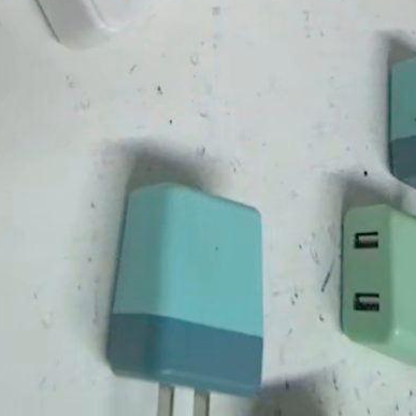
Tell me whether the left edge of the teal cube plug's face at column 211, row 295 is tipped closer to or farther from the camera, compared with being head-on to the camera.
Closer.
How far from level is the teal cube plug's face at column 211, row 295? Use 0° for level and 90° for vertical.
2 degrees.
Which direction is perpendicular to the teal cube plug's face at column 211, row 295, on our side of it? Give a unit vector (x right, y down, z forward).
(0.63, -0.06, -0.77)
